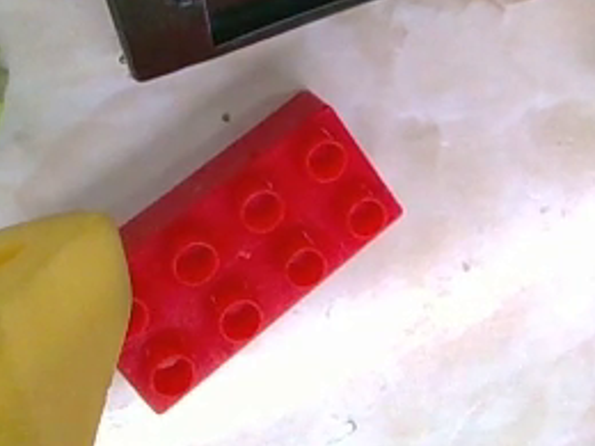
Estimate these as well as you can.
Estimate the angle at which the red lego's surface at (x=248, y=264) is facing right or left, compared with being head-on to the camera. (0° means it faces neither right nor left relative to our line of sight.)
right by 12 degrees

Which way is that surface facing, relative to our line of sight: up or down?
down

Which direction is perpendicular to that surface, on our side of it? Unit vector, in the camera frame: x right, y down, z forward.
[0.25, 0.25, -0.93]

